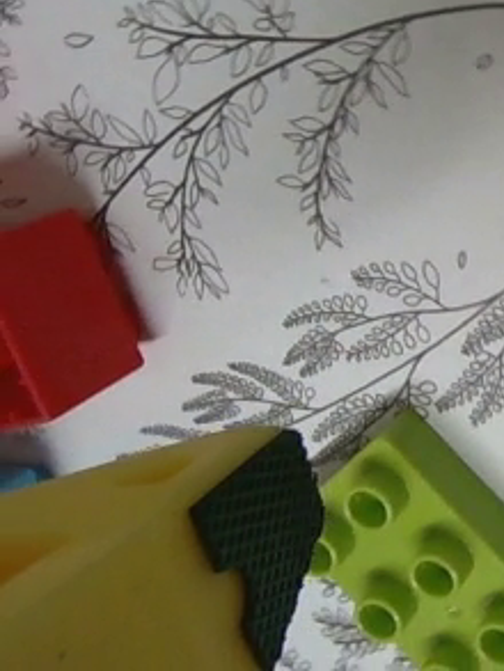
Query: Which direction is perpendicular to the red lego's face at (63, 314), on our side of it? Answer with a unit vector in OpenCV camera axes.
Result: [0.69, -0.19, -0.70]
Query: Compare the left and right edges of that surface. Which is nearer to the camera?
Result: the left edge
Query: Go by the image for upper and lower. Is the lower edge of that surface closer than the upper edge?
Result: yes
